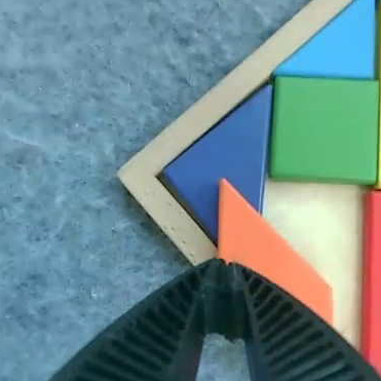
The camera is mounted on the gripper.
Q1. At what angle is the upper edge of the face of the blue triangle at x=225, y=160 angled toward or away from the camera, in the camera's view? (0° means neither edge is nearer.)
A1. Away from the camera by 10 degrees.

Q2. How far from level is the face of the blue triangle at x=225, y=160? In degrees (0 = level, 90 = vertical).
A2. 1 degree.

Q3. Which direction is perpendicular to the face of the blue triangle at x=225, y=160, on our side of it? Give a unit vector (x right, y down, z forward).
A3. [-0.14, -0.12, -0.98]

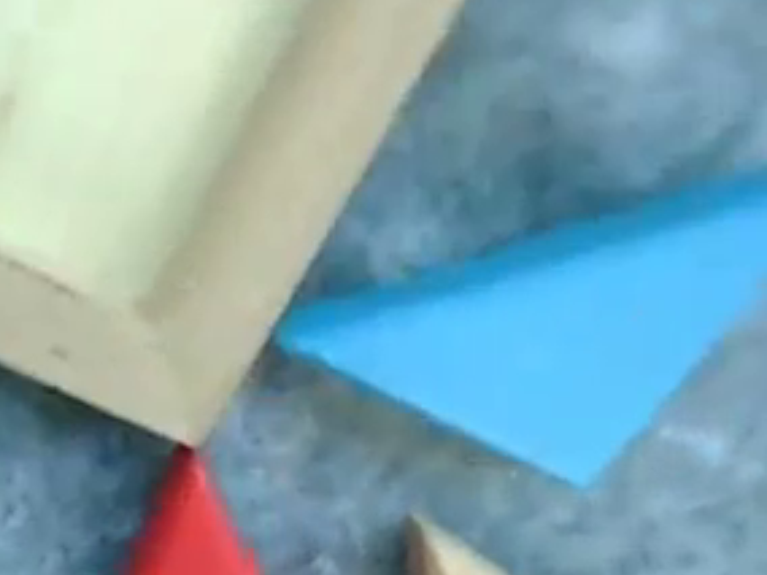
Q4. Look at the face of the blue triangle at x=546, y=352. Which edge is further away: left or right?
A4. The right edge.

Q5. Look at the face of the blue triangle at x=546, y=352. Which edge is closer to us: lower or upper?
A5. The upper edge.

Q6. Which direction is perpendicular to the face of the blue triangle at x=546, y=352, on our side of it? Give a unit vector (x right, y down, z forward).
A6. [0.29, 0.26, -0.92]

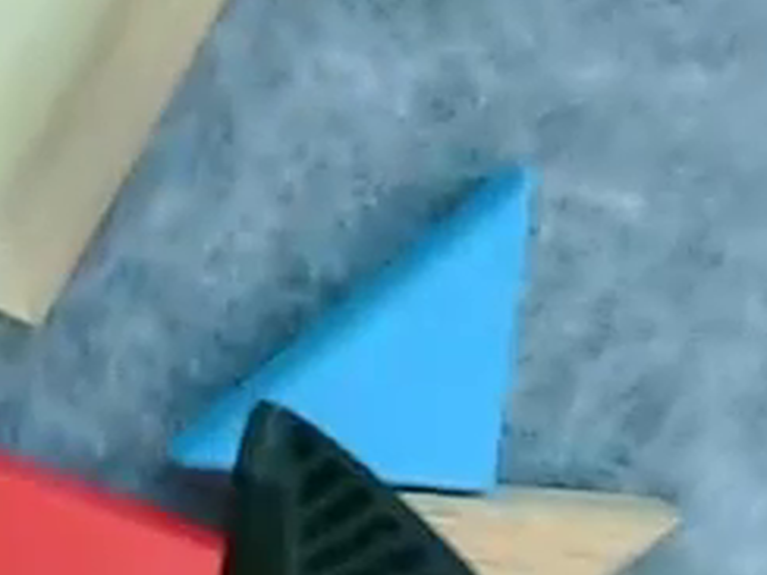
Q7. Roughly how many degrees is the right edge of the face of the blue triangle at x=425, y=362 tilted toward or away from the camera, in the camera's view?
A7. Away from the camera by 16 degrees.

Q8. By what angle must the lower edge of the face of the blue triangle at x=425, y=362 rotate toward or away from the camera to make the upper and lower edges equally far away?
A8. Turn it toward the camera by 12 degrees.

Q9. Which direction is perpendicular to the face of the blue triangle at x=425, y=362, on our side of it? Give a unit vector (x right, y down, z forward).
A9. [0.25, 0.16, -0.96]

